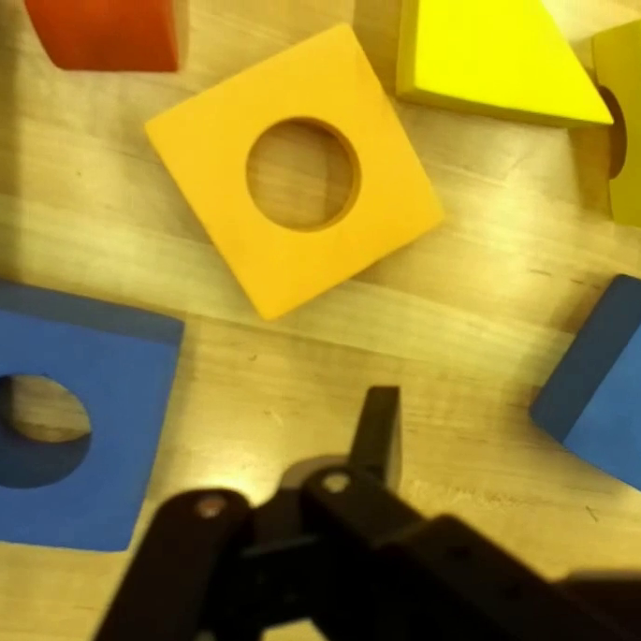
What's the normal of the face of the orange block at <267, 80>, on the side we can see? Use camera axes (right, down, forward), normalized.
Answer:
[0.12, 0.19, -0.97]
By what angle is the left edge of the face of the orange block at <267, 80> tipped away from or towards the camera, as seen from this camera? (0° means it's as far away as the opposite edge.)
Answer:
3 degrees towards
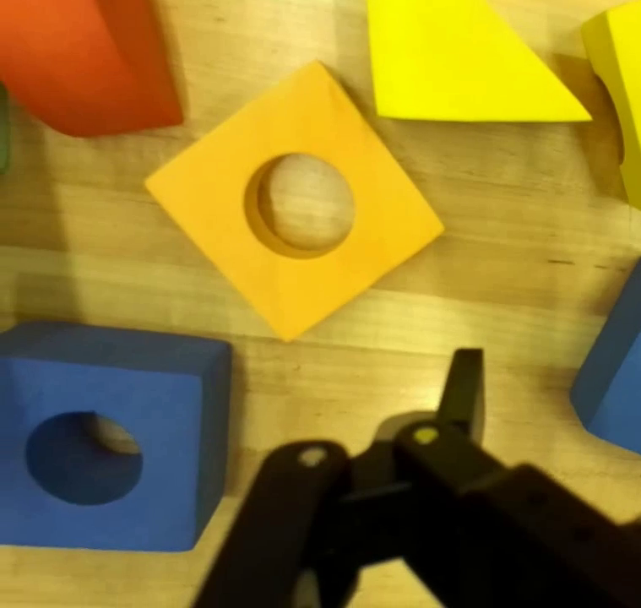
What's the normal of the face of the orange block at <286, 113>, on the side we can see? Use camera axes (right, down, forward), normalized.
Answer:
[-0.12, 0.23, -0.96]
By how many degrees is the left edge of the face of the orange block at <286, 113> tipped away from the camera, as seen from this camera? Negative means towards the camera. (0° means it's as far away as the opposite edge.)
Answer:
10
